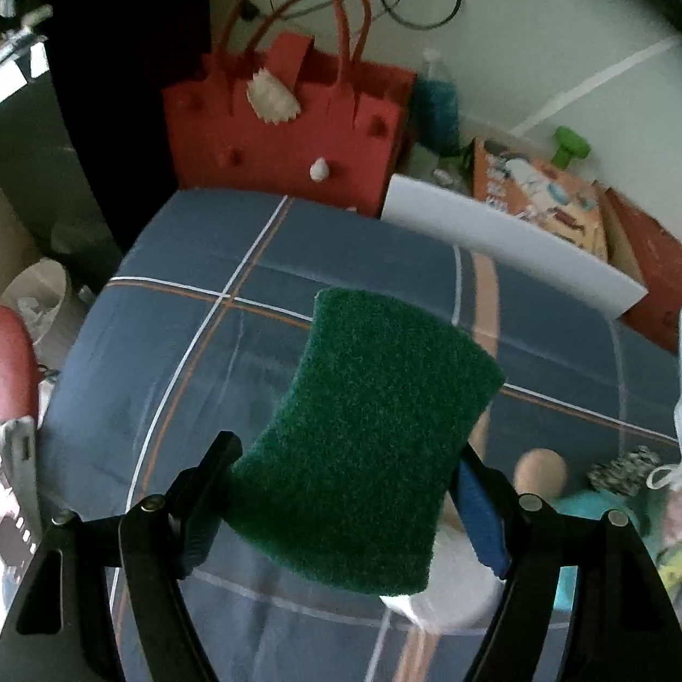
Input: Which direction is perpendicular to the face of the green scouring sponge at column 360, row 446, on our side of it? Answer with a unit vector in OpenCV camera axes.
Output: x=0.06, y=-0.39, z=-0.92
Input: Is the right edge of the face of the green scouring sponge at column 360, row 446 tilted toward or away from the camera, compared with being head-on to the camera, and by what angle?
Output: 7 degrees away
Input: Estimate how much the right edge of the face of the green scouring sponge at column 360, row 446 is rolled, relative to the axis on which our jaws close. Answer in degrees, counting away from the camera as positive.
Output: 2
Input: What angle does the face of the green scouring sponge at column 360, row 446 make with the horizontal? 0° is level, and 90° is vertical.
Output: 6 degrees
